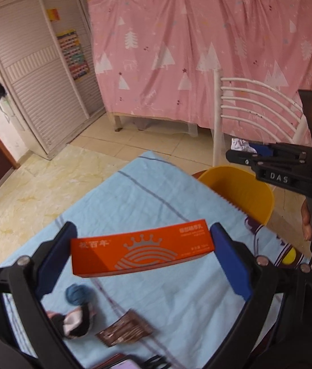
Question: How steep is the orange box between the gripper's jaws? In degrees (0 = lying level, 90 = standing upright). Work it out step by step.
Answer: Ends: right (211,234); left (71,260)
Axis, left to right (right, down, forward): (0.96, -0.15, 0.22)
Up: (-0.18, -0.65, -0.74)
Result: 14°

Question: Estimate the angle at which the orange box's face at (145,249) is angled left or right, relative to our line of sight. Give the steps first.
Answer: Normal (right, down, forward): (0.11, -0.56, -0.82)
Result: 4° right

